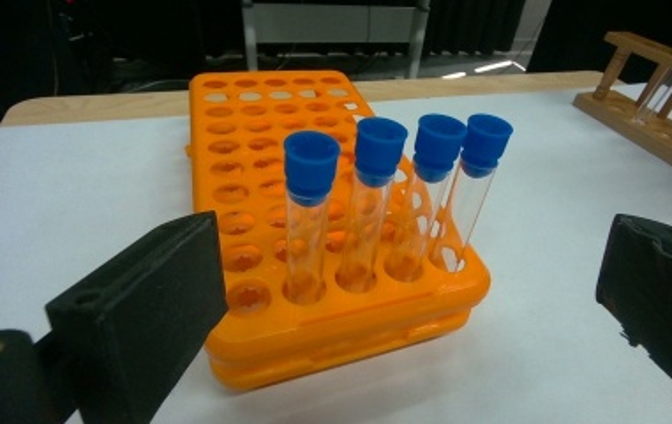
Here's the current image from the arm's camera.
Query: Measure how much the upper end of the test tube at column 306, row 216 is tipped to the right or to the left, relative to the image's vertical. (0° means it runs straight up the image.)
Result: 3 degrees to the right
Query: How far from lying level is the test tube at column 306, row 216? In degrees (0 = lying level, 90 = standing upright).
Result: 86 degrees
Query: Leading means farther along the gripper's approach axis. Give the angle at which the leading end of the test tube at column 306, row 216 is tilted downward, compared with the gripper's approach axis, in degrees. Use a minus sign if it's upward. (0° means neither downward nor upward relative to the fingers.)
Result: 63
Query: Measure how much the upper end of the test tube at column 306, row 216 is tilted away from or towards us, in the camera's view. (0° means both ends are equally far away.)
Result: 49 degrees towards us
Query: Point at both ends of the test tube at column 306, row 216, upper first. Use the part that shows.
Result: column 311, row 131 and column 302, row 303
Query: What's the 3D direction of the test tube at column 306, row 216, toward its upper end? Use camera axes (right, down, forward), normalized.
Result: x=0.09, y=-0.70, z=-0.71
